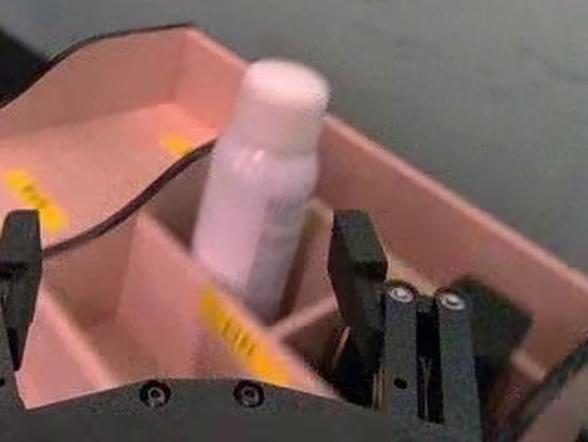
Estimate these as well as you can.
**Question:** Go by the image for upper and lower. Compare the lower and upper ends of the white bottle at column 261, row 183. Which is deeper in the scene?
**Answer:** lower

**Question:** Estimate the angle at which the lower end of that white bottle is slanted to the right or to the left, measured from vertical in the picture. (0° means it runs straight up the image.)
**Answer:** 12 degrees left

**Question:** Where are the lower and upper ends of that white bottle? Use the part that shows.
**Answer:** column 234, row 313 and column 286, row 61

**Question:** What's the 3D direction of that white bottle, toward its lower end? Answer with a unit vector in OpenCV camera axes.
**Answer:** x=-0.21, y=0.85, z=0.48

